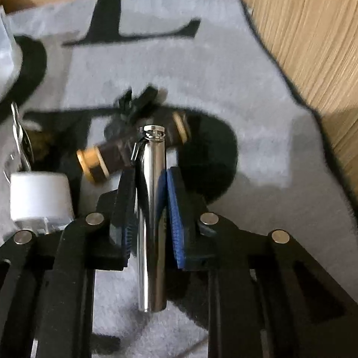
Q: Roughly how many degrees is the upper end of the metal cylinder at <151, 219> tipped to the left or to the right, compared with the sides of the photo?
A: 0°
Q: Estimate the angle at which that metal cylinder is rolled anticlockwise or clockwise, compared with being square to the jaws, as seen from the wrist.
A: anticlockwise by 1°
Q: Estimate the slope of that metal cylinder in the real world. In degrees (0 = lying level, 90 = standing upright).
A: 20°
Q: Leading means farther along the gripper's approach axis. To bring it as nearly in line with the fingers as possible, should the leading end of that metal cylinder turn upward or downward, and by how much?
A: turn it down by 57°
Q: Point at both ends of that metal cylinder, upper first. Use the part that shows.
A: <151, 125> and <152, 312>
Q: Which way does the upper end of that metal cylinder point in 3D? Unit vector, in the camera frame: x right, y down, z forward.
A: (-0.03, -1.00, 0.06)
